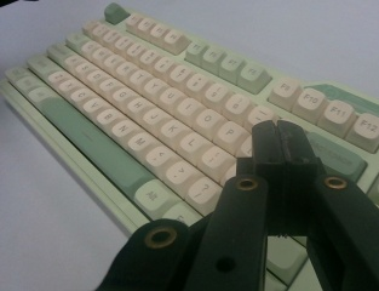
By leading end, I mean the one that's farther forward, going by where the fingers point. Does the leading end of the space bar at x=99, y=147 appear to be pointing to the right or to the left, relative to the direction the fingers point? to the left
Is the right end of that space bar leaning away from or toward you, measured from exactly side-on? toward me
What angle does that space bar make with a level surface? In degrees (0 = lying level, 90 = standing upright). 1 degree
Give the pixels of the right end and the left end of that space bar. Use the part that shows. x=144, y=188 and x=46, y=100
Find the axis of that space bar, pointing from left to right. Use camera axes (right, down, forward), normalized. (0.66, 0.48, -0.58)
